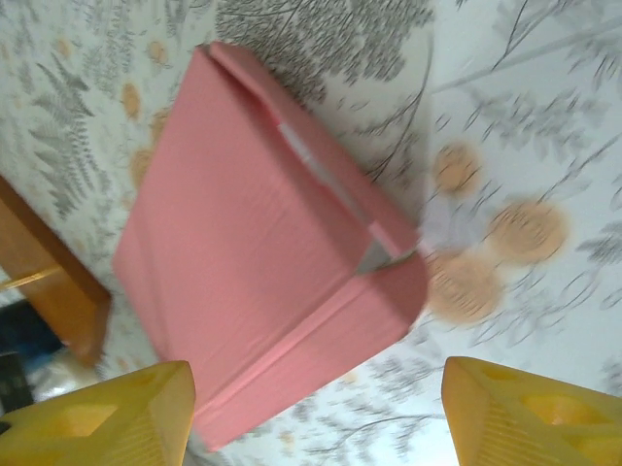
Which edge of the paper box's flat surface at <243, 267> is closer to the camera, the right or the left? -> the right edge
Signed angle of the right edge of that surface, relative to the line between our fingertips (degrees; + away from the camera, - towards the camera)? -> -41
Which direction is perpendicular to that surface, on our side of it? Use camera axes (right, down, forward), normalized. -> [-0.66, 0.17, -0.73]
